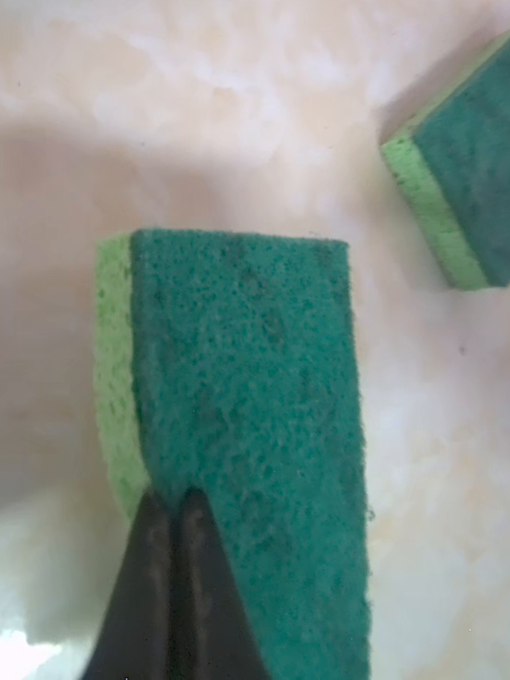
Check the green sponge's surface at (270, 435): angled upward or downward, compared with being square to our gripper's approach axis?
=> Upward.
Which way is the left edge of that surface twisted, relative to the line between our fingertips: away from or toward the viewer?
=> Toward the viewer.
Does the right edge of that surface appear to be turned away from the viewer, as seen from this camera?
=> Yes.
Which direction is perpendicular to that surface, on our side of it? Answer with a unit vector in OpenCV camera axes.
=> (0.69, 0.06, -0.73)
